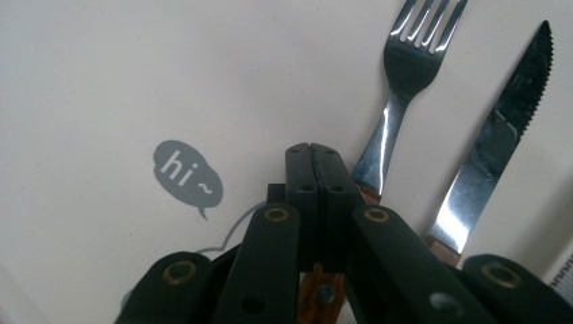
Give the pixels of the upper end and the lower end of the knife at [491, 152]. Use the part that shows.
[559, 23] and [437, 257]
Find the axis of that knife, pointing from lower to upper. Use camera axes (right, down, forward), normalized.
(0.54, -0.82, 0.18)
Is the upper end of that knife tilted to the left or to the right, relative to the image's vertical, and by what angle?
27 degrees right
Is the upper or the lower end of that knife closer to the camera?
Lower
